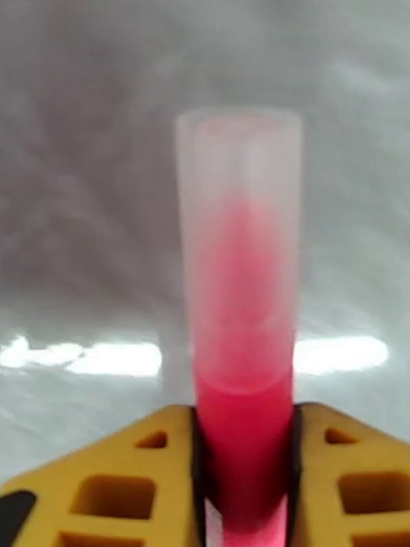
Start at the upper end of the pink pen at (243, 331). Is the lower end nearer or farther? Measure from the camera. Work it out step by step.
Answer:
Ends: lower (249, 544); upper (238, 110)
Axis, upper to lower (right, down, forward): x=0.04, y=0.91, z=0.42
Result: Farther.
